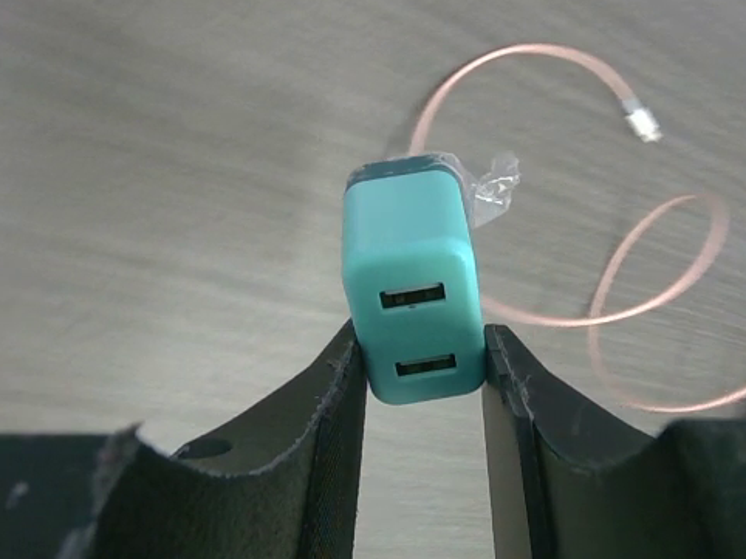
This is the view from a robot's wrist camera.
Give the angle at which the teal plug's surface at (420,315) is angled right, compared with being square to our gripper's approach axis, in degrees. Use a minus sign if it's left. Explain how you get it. Normal (right, down, forward): (0.01, 0.55, -0.84)
Fingers: (0.06, -0.79, 0.61)
Result: 6
